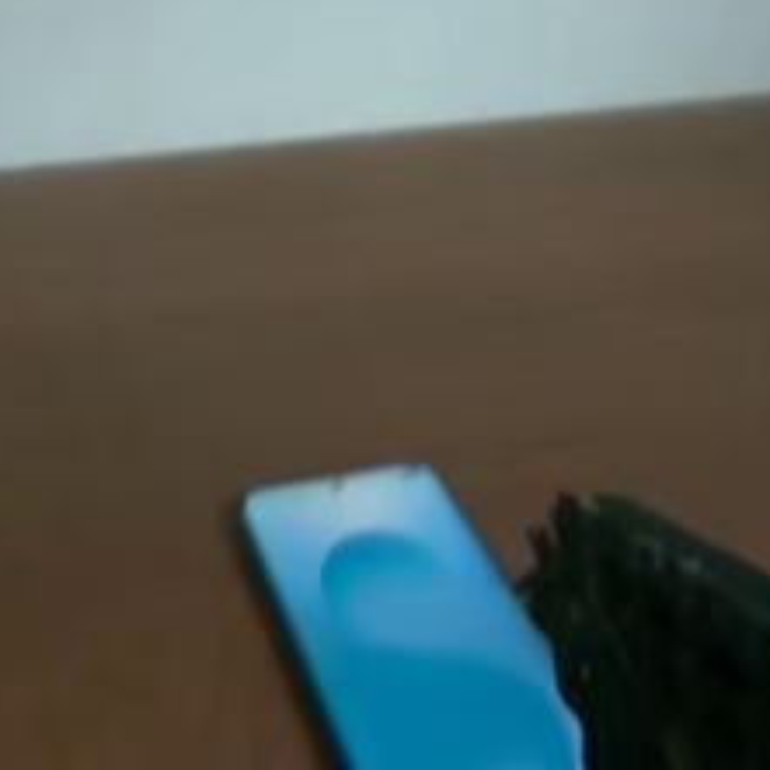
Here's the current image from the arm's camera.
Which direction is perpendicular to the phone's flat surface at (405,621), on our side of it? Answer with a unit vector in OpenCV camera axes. [0.12, -0.76, -0.64]
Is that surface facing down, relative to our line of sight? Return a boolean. False
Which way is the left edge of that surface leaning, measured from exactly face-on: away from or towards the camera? Towards the camera
